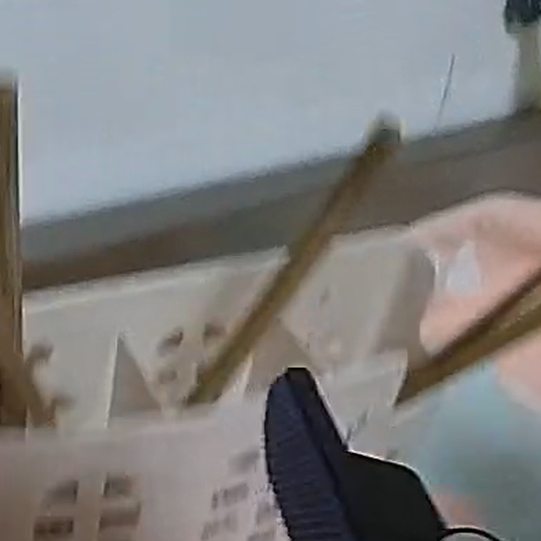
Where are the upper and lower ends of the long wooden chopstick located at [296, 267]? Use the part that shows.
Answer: [394, 122] and [192, 408]
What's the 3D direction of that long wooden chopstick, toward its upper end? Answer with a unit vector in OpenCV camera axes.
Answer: x=0.52, y=-0.75, z=-0.41
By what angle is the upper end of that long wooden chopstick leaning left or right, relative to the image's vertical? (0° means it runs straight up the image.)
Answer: 35 degrees right
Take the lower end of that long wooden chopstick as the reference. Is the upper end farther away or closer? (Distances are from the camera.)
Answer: closer
